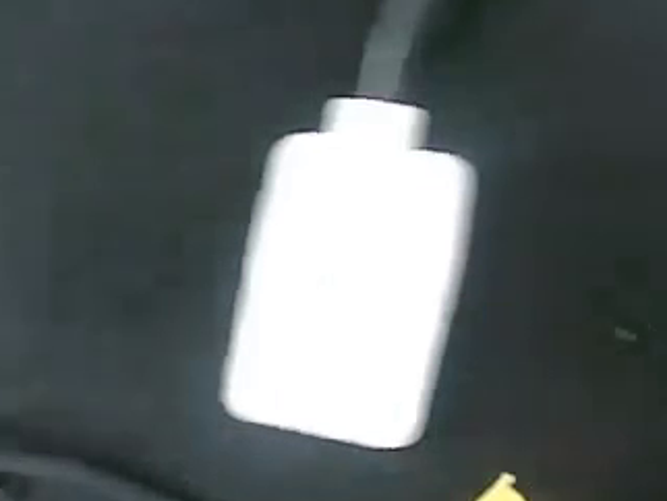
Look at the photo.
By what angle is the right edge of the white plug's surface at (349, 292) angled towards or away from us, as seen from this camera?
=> away from us by 8 degrees
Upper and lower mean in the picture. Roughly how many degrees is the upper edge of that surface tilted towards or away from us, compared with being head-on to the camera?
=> away from us by 2 degrees
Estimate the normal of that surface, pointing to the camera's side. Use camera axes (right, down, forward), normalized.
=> x=0.12, y=-0.07, z=-0.99
